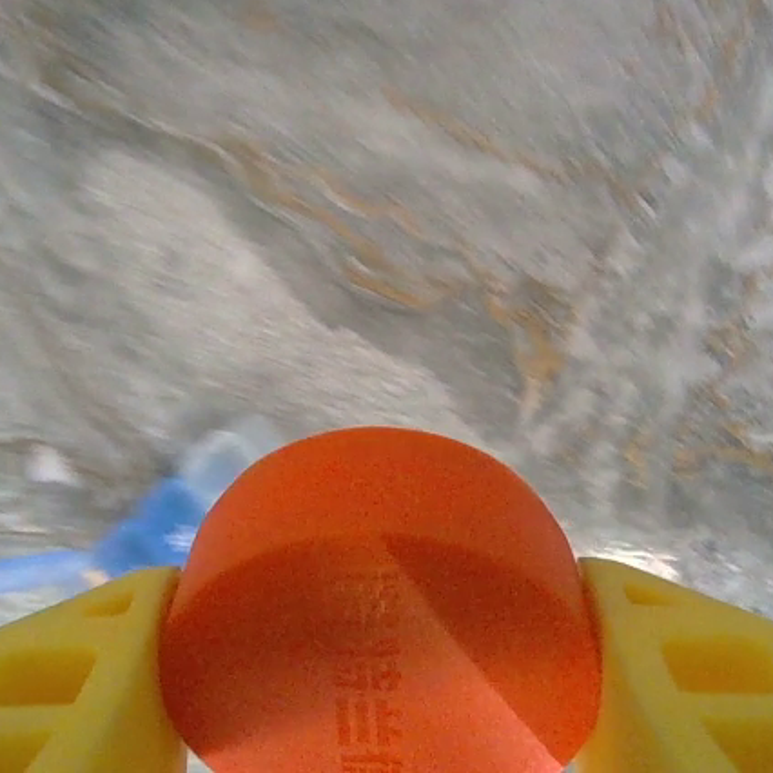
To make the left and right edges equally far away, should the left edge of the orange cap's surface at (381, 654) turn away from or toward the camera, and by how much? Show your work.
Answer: Normal (right, down, forward): (0.00, 0.36, -0.93)
Result: Turn it toward the camera by 1 deg.
